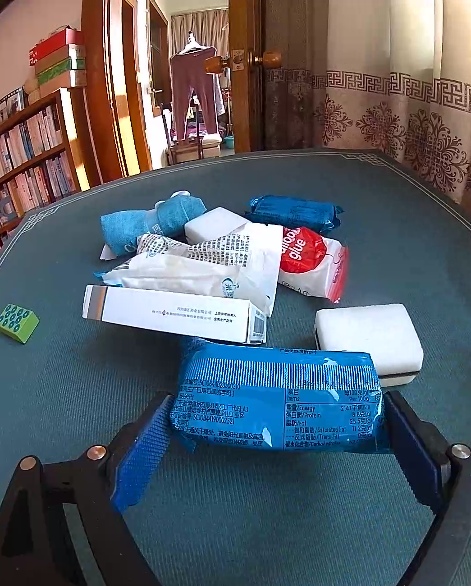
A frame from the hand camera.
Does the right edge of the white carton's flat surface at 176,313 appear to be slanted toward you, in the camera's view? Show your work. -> Normal (right, down, forward): (-0.19, -0.33, -0.92)
Result: Yes.
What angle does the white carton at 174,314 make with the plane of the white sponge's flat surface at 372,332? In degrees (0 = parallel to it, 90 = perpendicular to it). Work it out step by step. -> Ends: left 82,301; right 267,325
Axis, right to left (right, down, forward): (-0.97, -0.10, 0.23)
Other normal: (-0.12, -0.68, -0.72)
Result: 1°.
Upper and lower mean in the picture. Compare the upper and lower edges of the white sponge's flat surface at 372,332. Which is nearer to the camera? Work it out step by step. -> Normal (right, down, forward): (-0.12, -0.68, -0.72)
Result: Lower.
